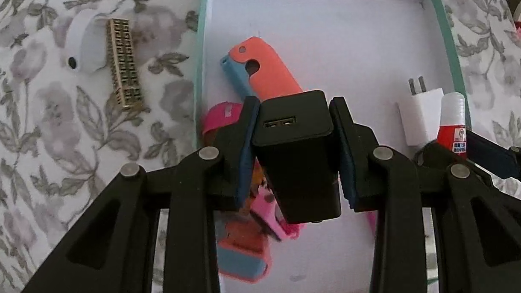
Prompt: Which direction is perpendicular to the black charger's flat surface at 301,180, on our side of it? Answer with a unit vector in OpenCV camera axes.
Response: x=-0.09, y=0.62, z=-0.78

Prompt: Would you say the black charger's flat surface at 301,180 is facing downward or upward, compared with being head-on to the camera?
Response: Down

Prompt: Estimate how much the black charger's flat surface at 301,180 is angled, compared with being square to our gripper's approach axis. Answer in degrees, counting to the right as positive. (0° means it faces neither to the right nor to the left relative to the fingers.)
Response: 0

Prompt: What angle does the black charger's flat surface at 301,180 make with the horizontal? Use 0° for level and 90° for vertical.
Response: 38°

